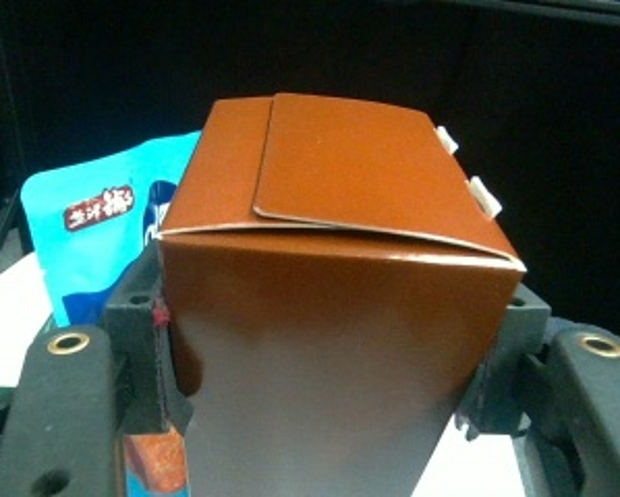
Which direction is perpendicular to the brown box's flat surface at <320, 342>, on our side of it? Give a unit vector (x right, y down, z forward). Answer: (0.04, 0.52, -0.85)
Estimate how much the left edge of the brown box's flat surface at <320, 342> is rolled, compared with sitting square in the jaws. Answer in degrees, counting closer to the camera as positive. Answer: -3
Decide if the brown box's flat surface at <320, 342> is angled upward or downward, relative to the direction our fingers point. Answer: Down.
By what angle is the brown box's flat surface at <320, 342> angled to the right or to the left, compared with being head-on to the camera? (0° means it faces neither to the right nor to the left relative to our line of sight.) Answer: Right by 4°.
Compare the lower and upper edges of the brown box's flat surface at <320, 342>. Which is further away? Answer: Lower.
